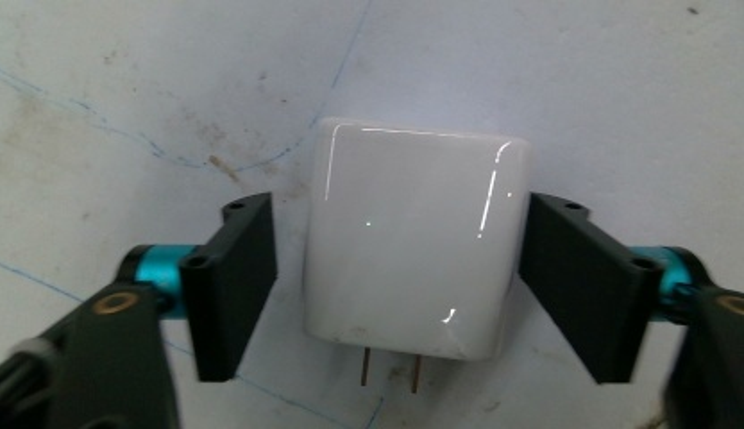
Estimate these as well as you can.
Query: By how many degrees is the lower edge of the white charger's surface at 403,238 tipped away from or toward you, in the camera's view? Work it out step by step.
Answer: Normal (right, down, forward): (-0.05, 0.06, -1.00)
Result: away from me by 7 degrees
